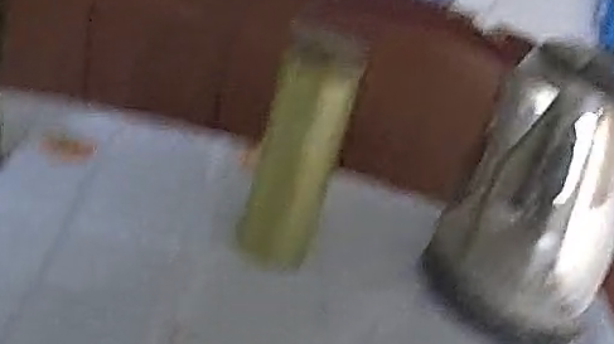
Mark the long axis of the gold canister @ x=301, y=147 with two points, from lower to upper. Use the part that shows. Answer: x=268, y=262 and x=328, y=30
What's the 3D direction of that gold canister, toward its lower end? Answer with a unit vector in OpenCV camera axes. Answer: x=-0.28, y=0.88, z=0.39
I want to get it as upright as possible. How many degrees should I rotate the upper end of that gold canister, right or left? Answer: 0 degrees
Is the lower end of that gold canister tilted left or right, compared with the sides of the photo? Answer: left
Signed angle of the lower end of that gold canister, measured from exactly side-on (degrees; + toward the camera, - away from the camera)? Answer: -22
